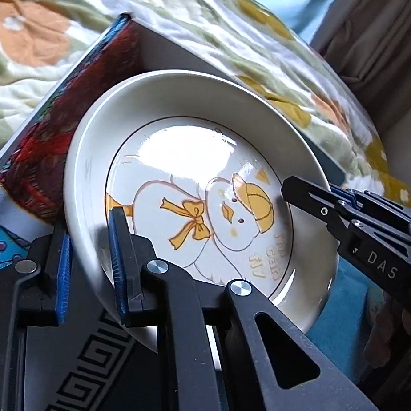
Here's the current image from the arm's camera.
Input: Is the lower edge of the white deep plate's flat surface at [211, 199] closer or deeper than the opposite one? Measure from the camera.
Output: Closer
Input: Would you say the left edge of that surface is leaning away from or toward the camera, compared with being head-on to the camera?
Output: Toward the camera
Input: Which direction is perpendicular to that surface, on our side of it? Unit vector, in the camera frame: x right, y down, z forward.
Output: (0.51, -0.35, -0.79)
